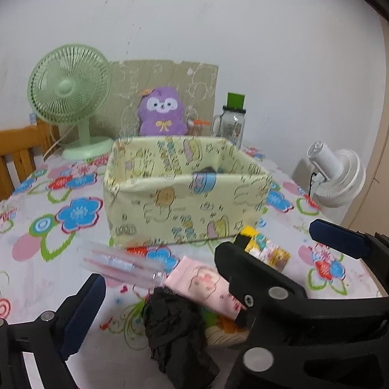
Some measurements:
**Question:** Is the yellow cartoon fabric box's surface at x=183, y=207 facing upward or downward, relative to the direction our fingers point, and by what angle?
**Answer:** 27° down.

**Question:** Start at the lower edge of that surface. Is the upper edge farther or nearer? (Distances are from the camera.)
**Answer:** Nearer.

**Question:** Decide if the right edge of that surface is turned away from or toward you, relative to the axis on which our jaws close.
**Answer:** Away.

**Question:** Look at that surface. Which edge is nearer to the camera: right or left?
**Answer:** Left.

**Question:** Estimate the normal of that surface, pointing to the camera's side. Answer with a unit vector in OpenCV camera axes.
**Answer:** [0.30, 0.55, -0.78]

